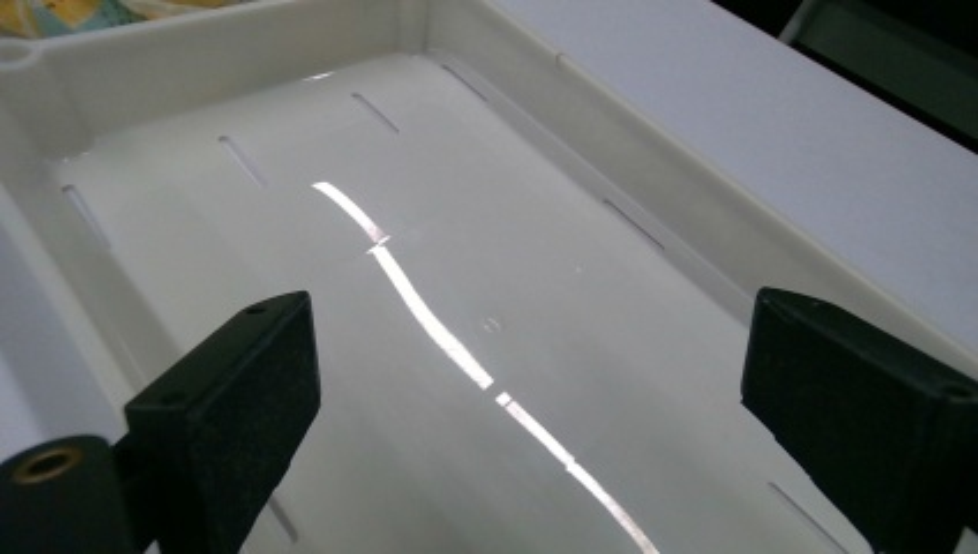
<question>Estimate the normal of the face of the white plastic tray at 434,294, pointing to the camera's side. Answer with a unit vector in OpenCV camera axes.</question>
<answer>x=0.22, y=-0.56, z=-0.80</answer>
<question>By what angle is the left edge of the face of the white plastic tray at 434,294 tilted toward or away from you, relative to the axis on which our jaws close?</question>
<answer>12° toward</answer>
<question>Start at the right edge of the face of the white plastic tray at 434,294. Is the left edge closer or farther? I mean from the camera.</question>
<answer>closer</answer>
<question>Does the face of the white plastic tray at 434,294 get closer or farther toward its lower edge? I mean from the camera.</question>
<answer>closer</answer>
